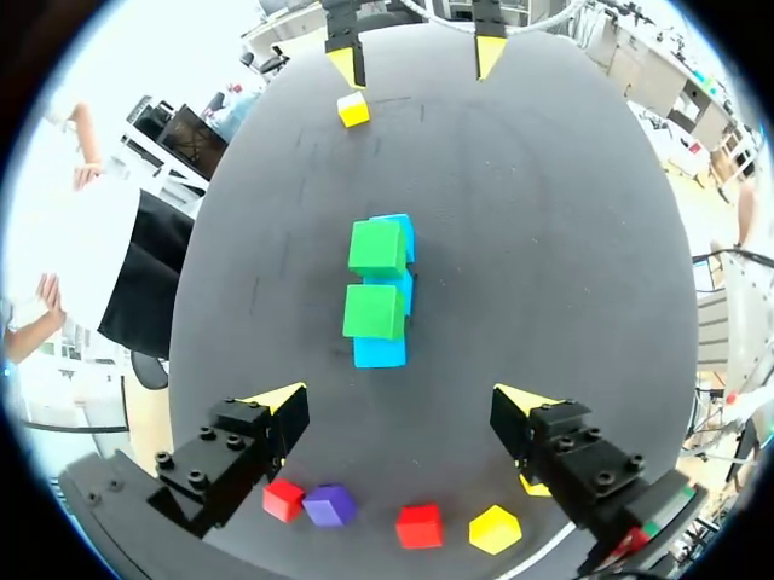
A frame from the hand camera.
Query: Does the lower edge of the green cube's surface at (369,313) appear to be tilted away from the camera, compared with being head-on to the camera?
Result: No.
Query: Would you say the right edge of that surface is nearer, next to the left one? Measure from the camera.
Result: Yes.
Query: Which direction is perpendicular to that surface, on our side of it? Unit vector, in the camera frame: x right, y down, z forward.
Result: (-0.23, -0.23, -0.95)
